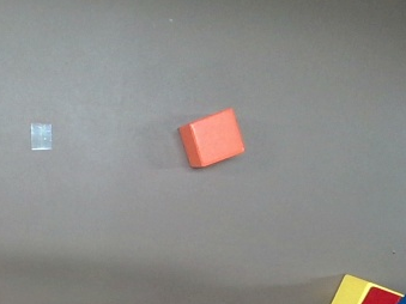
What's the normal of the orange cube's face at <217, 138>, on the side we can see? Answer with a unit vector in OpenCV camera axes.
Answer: (0.30, 0.04, -0.95)
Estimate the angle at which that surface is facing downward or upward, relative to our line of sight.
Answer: down by 1°
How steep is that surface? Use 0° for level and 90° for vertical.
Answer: 3°
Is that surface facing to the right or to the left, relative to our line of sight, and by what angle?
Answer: right by 19°
